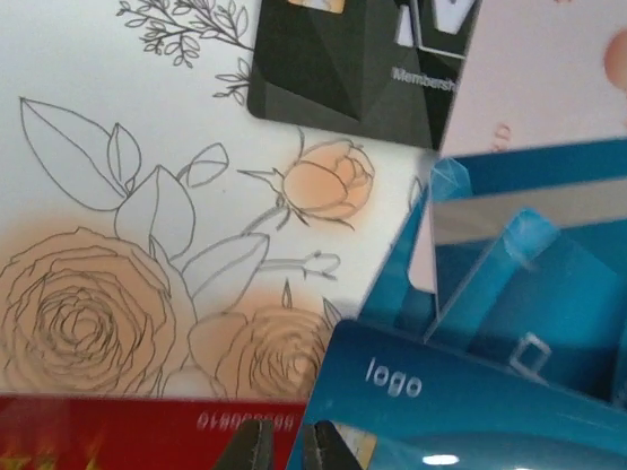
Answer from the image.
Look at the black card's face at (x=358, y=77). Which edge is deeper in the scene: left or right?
Right
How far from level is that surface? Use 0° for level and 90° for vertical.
2°
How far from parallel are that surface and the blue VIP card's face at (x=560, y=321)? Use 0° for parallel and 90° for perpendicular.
3°
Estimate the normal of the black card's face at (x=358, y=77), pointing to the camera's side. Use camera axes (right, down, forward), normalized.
x=0.18, y=0.08, z=-0.98
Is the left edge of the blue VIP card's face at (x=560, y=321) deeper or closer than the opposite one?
Closer
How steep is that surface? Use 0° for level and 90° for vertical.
1°
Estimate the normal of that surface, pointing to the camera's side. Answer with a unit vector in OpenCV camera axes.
x=0.19, y=0.03, z=-0.98
